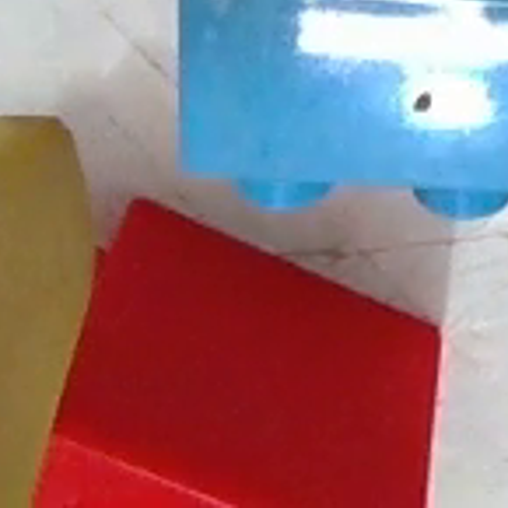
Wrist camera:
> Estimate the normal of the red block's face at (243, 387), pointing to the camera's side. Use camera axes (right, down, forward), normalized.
[0.40, -0.63, -0.66]
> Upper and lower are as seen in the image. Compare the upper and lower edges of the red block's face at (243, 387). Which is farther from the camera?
upper
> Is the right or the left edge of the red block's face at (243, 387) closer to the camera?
left
